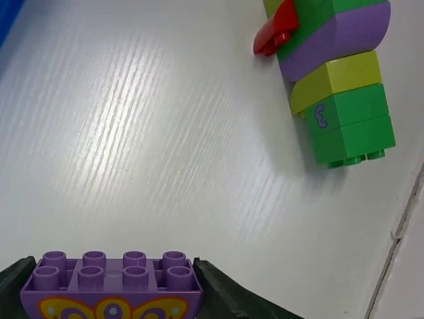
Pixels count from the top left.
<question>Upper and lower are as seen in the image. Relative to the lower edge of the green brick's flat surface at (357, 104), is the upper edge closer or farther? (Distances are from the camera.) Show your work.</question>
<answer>Normal (right, down, forward): x=0.26, y=-0.13, z=-0.96
Result: farther</answer>
